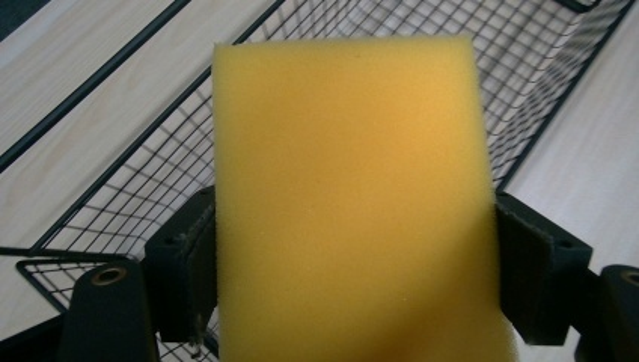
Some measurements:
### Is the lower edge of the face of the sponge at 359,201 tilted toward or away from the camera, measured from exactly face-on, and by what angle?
2° toward

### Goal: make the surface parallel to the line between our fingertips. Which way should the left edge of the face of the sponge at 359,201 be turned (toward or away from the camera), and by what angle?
Turn it 2° away from the camera

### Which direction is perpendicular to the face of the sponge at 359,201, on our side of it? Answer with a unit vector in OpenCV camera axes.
x=0.04, y=-0.10, z=-0.99

